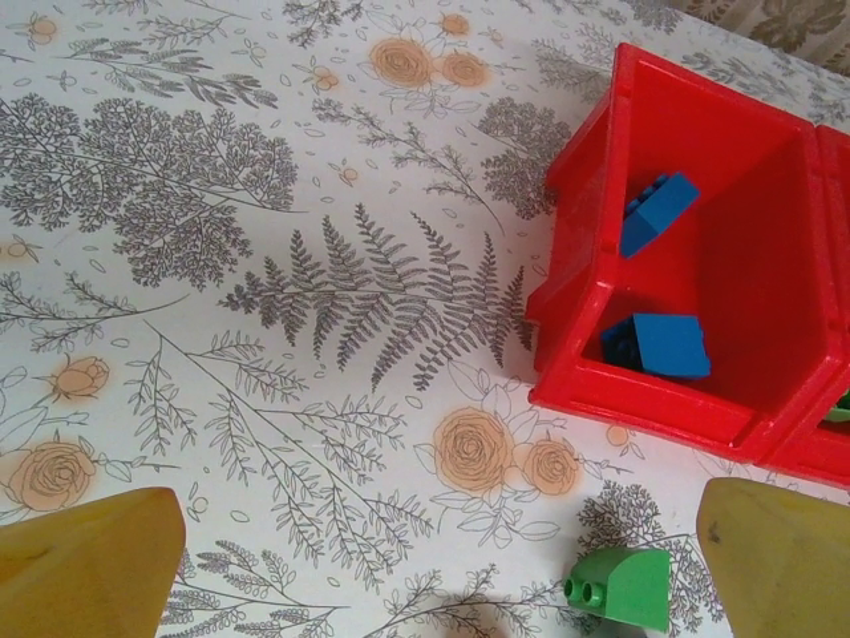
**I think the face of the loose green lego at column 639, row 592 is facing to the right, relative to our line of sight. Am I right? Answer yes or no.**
Yes.

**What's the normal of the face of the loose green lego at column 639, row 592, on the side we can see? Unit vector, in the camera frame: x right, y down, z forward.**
(0.23, -0.33, -0.91)

